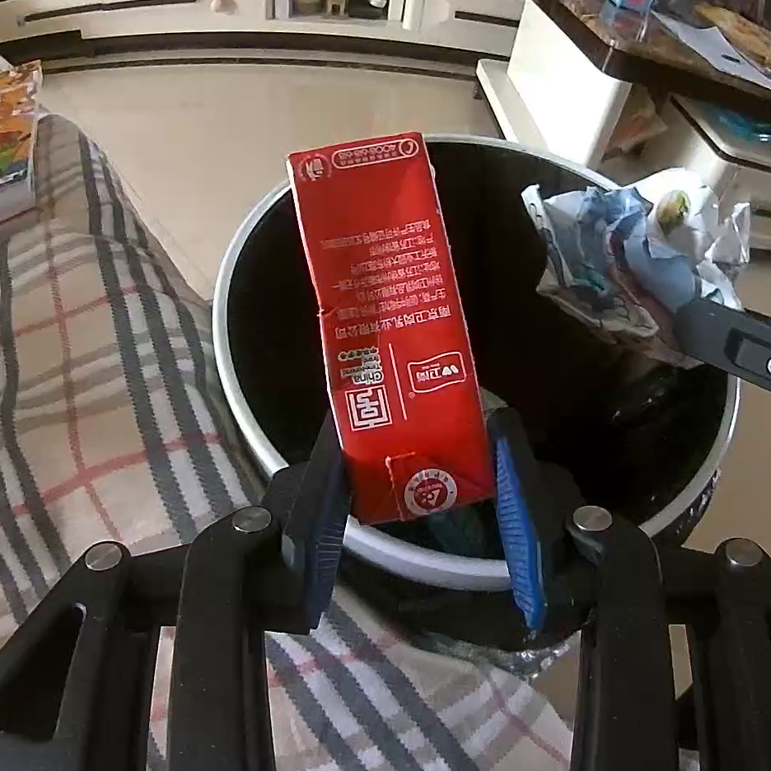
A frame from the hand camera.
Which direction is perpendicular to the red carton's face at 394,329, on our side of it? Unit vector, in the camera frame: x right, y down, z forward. [0.04, 0.06, -1.00]
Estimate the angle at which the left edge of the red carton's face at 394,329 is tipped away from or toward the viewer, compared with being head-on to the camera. 3° toward the viewer
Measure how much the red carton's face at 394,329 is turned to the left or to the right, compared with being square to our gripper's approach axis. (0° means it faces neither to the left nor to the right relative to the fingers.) 6° to the right
